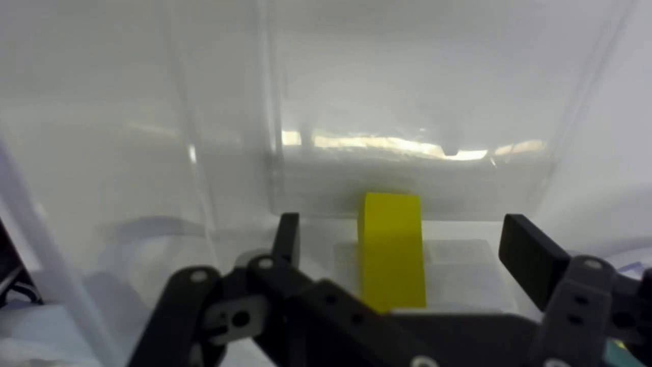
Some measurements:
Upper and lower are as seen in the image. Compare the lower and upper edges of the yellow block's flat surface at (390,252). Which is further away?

Upper

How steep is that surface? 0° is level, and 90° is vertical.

63°

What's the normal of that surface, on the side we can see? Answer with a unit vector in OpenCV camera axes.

x=0.06, y=-0.48, z=-0.88

